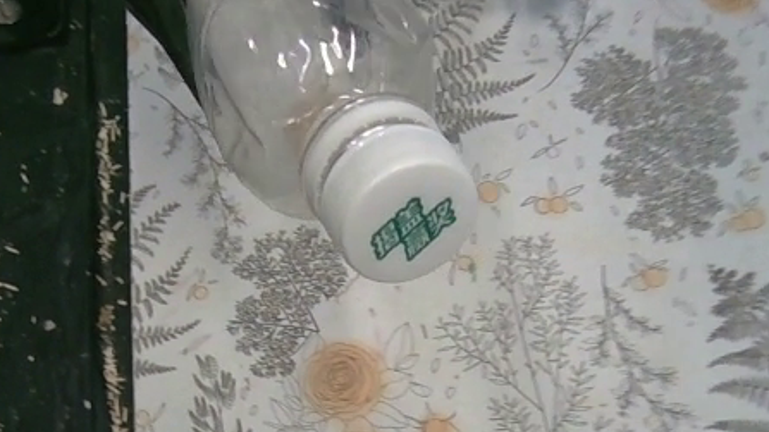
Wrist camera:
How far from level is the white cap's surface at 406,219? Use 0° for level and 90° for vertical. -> 66°
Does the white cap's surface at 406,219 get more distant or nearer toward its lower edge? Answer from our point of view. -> more distant
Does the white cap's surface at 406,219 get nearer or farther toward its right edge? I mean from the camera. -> farther
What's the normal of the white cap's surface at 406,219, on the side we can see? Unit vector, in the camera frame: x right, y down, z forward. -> x=0.34, y=0.53, z=-0.78
